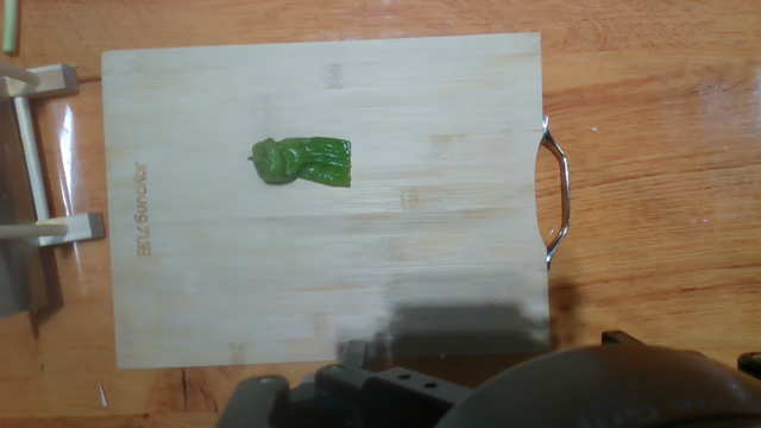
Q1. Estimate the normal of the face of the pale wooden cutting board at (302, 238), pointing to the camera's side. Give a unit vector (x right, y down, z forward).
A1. (-0.01, 0.03, -1.00)

